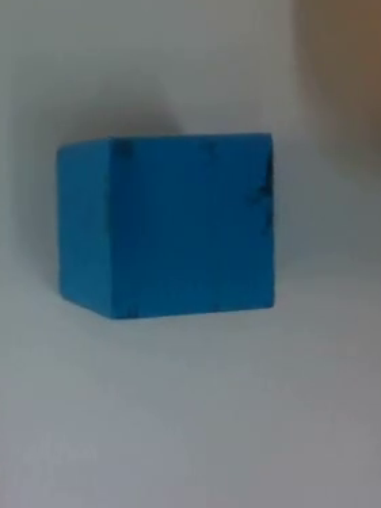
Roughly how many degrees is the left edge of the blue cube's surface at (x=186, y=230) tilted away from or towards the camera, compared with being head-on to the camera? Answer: 25° towards the camera
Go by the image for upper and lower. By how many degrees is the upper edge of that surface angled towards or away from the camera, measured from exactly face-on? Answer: 1° towards the camera
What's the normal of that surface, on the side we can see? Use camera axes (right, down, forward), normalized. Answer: (0.42, 0.04, -0.91)
